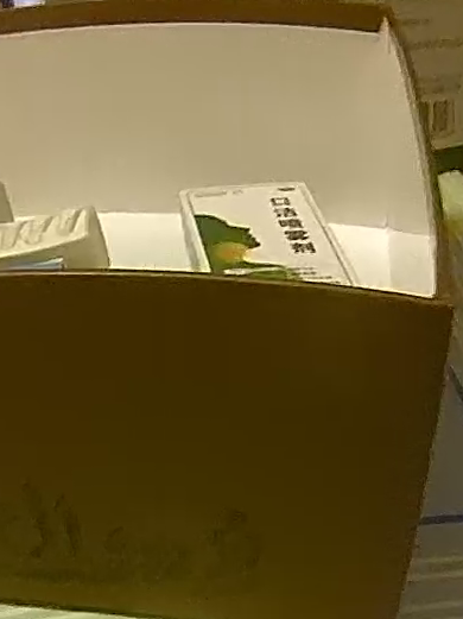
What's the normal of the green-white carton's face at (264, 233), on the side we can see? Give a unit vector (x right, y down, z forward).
(-0.04, -0.82, -0.57)
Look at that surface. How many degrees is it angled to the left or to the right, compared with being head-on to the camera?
2° left.
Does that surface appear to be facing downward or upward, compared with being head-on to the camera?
Up.
